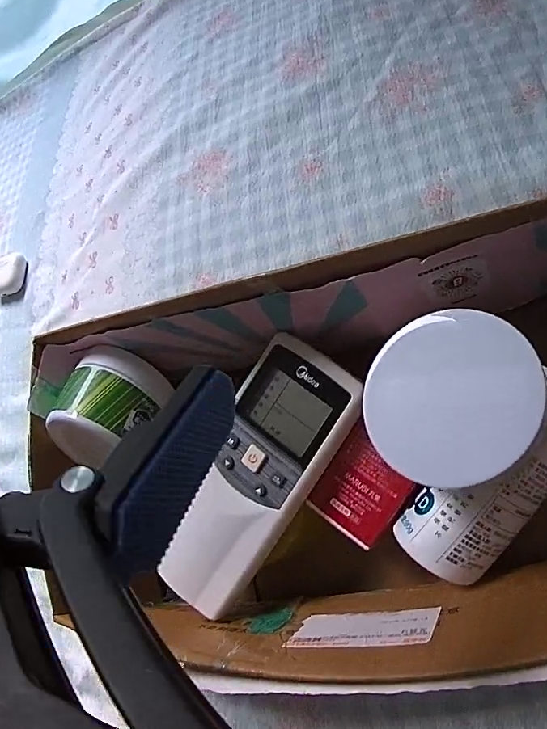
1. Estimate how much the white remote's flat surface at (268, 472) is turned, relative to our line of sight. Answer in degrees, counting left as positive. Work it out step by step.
Normal (right, down, forward): [-0.43, -0.21, -0.88]
Result: 27
